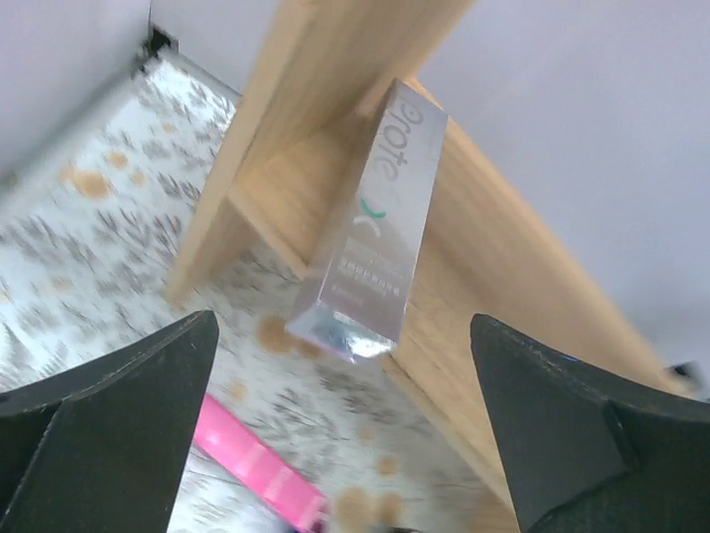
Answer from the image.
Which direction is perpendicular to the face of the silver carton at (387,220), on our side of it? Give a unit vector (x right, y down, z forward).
(0.49, -0.38, -0.78)
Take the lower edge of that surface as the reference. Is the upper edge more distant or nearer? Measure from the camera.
more distant
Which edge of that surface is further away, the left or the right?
right
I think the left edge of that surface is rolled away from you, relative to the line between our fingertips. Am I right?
nope
